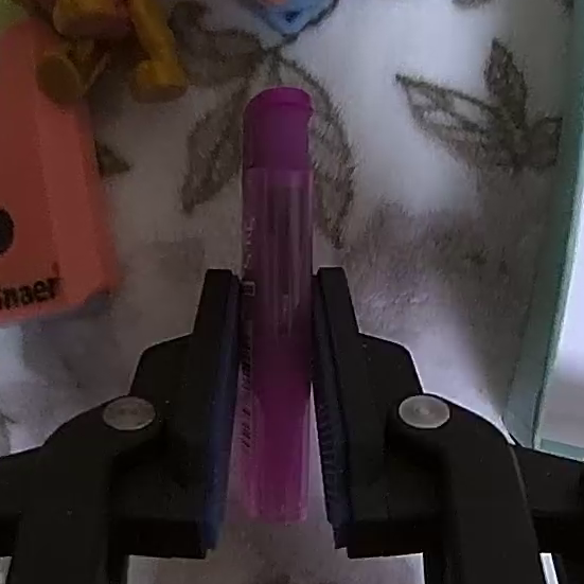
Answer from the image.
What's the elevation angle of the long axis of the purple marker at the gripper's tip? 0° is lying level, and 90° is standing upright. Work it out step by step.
Ends: lower (275, 522); upper (279, 87)
Axis, upper to lower (right, down, forward): x=-0.01, y=1.00, z=0.04
Up: x=-0.14, y=0.00, z=-0.99
Result: 2 degrees

